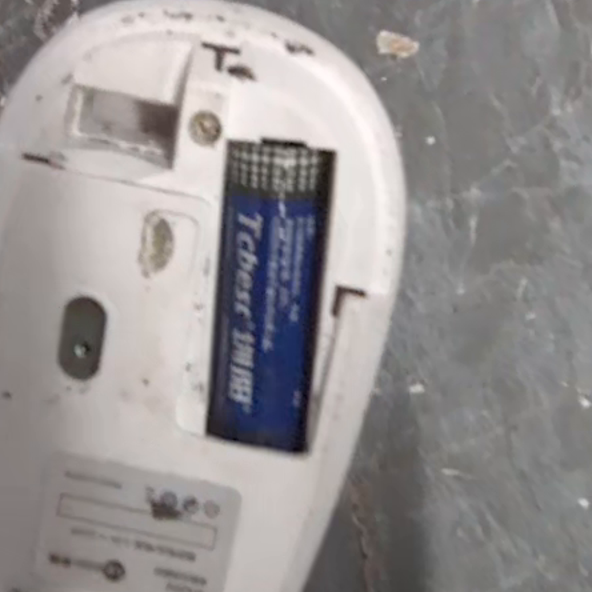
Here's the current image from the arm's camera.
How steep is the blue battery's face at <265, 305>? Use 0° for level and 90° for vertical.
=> 6°.
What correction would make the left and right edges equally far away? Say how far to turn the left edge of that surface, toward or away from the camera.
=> Turn it toward the camera by 4°.
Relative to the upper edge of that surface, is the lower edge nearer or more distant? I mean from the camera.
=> More distant.
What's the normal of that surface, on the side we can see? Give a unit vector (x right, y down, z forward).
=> (-0.03, 0.24, -0.97)
